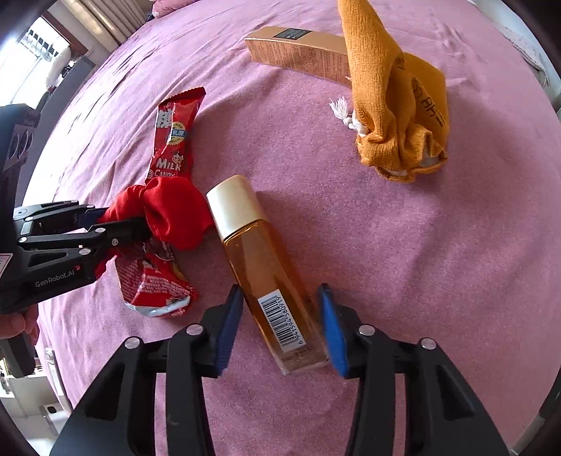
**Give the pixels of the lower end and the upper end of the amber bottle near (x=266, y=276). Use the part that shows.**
(x=309, y=371) and (x=226, y=178)

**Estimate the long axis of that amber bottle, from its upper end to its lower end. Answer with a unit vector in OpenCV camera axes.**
(0.40, 0.85, -0.33)

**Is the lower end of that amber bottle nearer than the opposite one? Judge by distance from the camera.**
yes

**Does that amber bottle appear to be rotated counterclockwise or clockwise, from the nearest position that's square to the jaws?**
counterclockwise

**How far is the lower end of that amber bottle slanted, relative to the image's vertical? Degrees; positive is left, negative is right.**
-23

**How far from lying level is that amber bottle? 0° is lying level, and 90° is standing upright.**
1 deg

